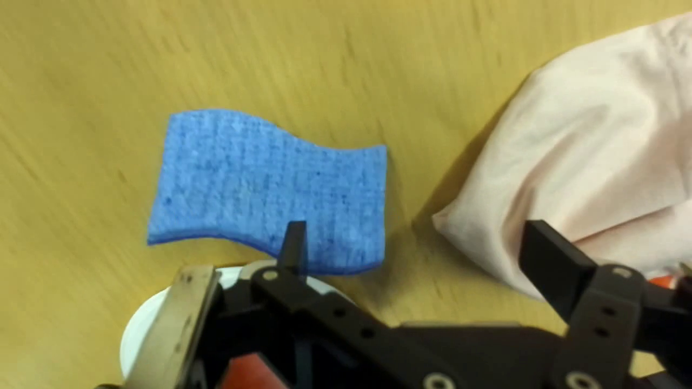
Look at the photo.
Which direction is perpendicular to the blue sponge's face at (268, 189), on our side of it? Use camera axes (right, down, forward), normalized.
[0.24, -0.25, -0.94]
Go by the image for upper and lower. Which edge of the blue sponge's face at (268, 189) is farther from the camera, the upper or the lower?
Upper.
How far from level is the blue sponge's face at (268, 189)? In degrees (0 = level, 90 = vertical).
43 deg.
